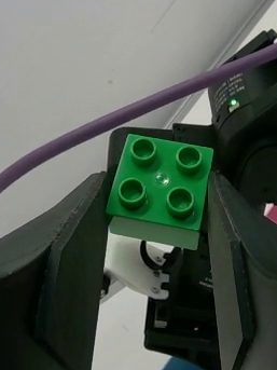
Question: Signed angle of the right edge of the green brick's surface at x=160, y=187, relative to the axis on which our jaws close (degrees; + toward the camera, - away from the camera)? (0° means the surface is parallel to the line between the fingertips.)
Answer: -4

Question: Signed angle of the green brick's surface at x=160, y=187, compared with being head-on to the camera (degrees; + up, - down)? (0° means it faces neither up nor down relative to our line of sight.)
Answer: 22

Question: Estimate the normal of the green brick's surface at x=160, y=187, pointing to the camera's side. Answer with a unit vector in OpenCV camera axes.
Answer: x=-0.02, y=-0.38, z=-0.93

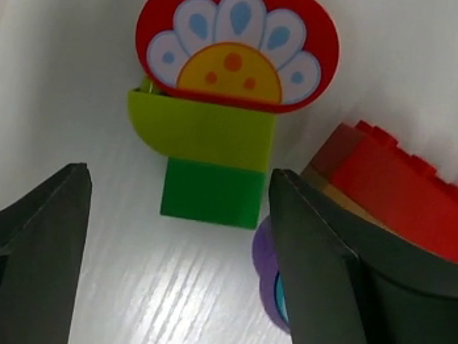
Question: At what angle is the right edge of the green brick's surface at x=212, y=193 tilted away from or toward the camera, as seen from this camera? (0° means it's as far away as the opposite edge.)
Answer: 0°

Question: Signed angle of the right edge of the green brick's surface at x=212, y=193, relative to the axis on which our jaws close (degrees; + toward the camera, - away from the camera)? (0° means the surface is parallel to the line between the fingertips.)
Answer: 4

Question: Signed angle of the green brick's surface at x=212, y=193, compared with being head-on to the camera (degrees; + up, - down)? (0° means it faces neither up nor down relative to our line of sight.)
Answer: -15

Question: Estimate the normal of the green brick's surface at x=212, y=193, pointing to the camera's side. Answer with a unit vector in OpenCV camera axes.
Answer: x=0.03, y=0.22, z=-0.97

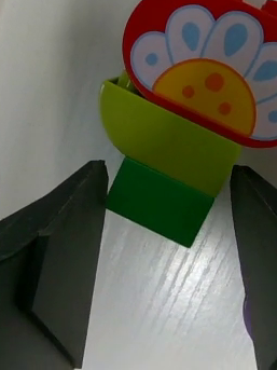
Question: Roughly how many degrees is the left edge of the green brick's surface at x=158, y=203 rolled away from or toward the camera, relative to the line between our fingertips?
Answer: 9° away

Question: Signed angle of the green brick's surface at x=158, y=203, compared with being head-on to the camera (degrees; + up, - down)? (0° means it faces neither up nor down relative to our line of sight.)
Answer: -23

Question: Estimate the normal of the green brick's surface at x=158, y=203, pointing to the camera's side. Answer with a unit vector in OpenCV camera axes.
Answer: x=-0.23, y=0.35, z=-0.91

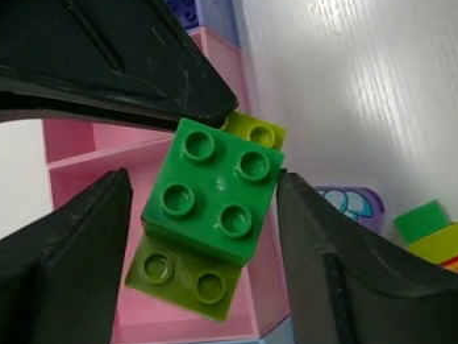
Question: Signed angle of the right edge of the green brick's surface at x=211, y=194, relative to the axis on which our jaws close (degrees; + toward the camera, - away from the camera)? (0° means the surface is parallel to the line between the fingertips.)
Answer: -1

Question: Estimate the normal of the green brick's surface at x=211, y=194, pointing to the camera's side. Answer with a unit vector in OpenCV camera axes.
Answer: x=0.03, y=-0.20, z=-0.98

